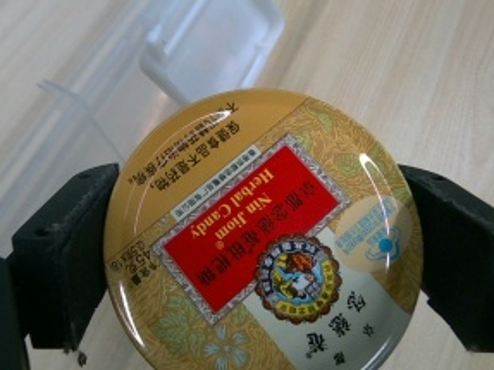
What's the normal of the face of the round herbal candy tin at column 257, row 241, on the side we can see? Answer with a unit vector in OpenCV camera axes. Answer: (0.06, -0.14, -0.99)
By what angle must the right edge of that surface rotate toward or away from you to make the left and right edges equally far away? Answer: turn it 5 deg toward me
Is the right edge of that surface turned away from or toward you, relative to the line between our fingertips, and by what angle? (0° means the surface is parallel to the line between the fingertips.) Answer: 1 deg toward me
